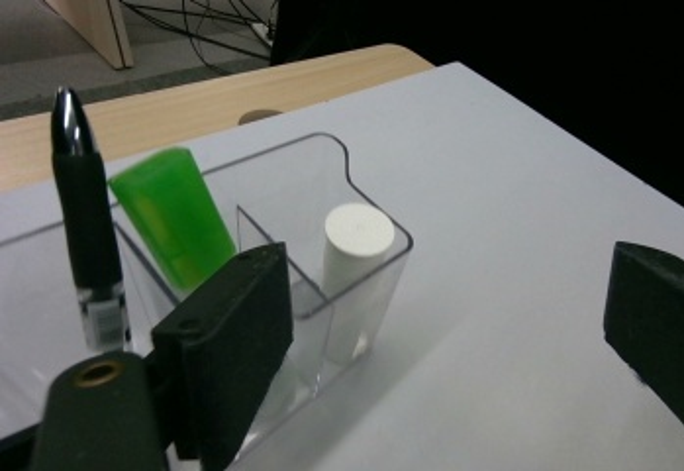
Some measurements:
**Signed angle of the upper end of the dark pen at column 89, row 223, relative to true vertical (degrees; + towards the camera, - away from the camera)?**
-32

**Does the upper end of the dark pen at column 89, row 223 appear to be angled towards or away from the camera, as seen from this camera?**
Towards.

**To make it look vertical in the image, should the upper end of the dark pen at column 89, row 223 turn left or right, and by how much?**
Turn it 10° right.

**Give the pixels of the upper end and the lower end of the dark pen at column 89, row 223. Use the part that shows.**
column 63, row 87 and column 112, row 351

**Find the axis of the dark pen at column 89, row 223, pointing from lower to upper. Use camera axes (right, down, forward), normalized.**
[-0.02, -0.96, -0.26]

